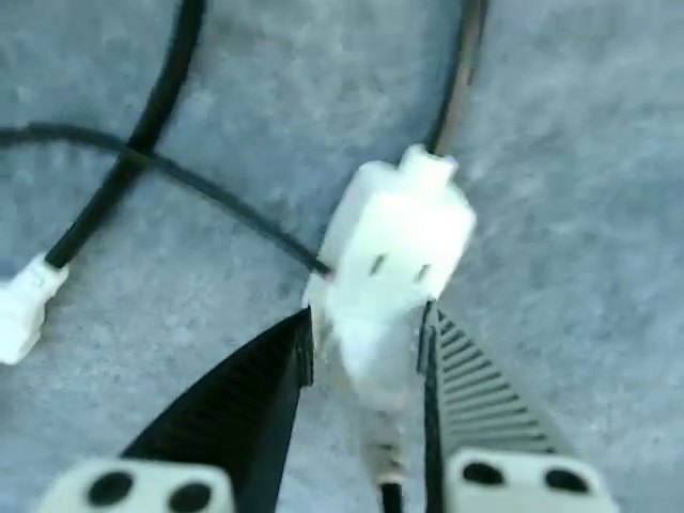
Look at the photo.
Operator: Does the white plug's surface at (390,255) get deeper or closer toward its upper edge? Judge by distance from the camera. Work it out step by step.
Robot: Normal (right, down, forward): (0.05, 0.40, -0.92)
Result: Closer.
